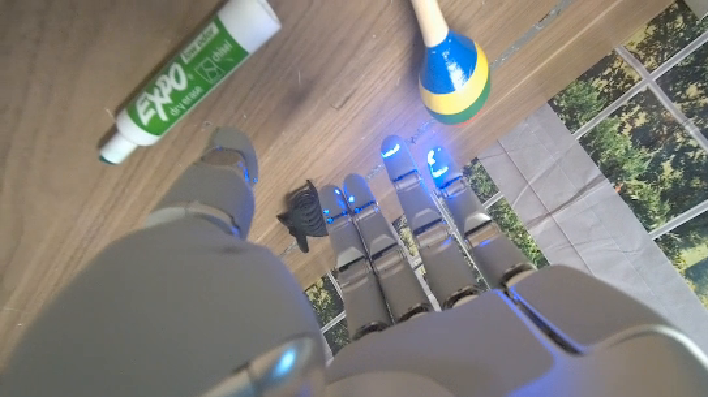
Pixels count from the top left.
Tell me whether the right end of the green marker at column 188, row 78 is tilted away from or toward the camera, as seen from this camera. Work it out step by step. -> Ends: right column 267, row 4; left column 101, row 159
Axis, left to right (right, down, forward): (0.80, -0.49, -0.35)
Result: Toward the camera.
